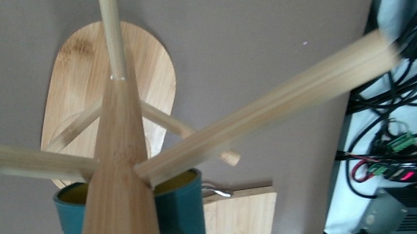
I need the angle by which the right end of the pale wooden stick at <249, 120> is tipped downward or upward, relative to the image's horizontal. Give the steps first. Ends: right <391, 44>; left <140, 178>
Result: Upward by 28 degrees
